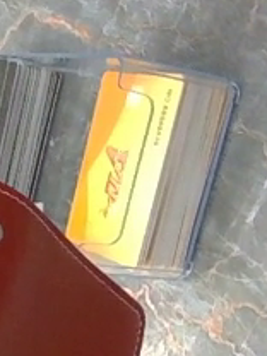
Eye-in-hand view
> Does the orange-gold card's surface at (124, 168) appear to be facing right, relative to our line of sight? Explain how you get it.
Normal (right, down, forward): [-0.77, -0.13, -0.62]
Result: No
